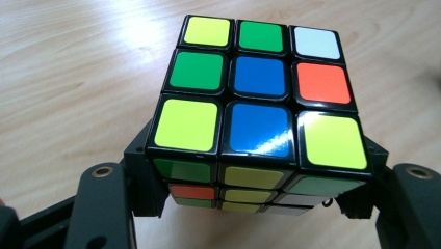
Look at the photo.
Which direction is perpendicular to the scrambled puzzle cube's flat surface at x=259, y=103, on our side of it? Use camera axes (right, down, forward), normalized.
(0.01, -0.51, -0.86)
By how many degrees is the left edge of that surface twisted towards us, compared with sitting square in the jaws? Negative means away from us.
1
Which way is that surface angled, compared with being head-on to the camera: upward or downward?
up
